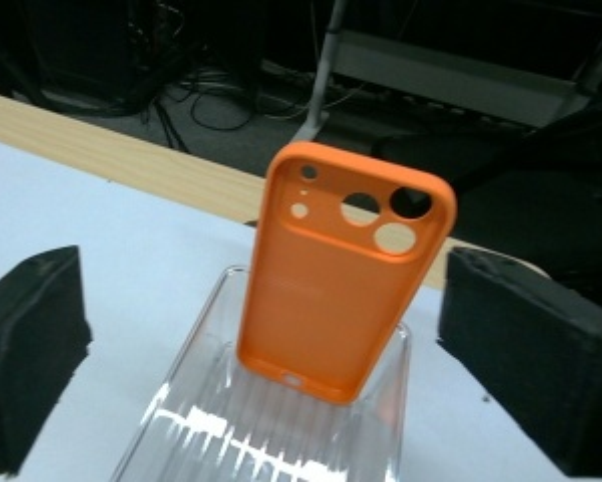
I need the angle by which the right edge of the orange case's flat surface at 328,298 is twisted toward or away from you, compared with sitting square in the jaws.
21° toward me

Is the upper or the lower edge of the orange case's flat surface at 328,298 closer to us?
The upper edge

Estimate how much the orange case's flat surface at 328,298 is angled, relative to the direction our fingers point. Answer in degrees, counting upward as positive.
-21

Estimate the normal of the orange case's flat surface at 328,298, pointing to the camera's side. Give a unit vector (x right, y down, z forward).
x=-0.22, y=0.59, z=-0.78

